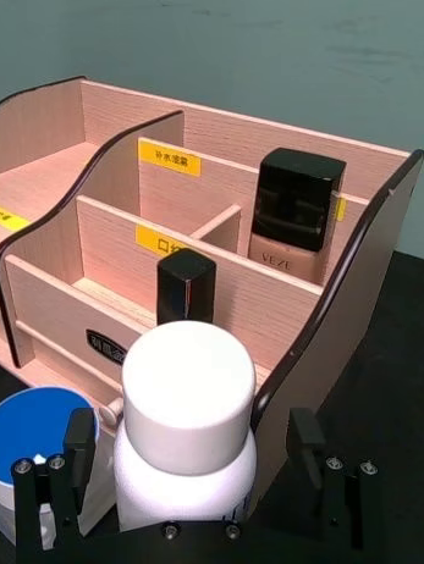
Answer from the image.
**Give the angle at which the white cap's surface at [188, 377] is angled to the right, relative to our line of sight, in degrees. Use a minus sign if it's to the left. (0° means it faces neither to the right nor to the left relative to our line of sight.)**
1

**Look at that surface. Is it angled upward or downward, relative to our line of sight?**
up

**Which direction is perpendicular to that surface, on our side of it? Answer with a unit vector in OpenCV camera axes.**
(0.04, -0.69, -0.72)

